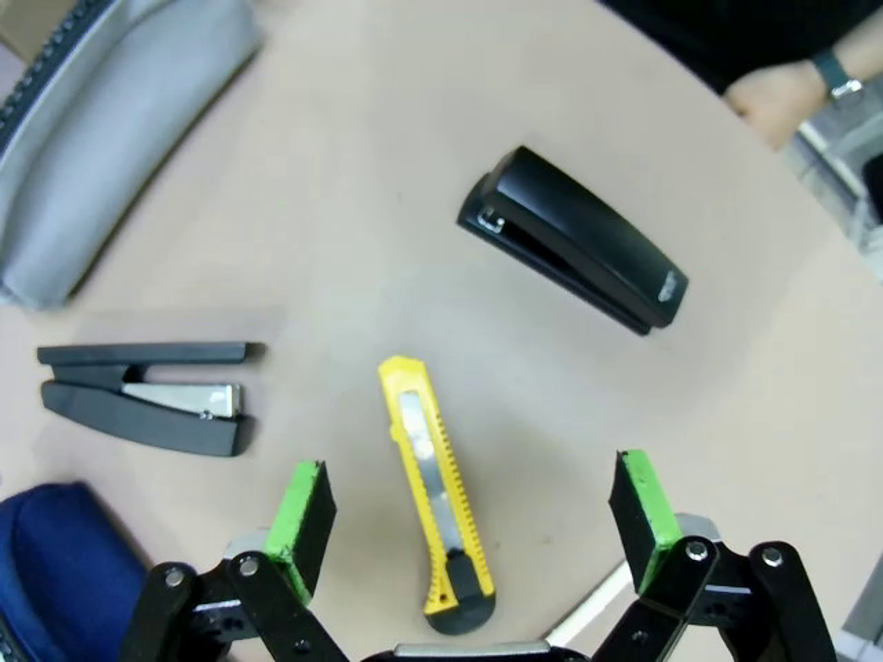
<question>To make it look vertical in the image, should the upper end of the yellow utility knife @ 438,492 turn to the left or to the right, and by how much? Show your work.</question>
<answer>Ends: upper 401,355; lower 476,629
Result: turn it to the right by 15°</answer>
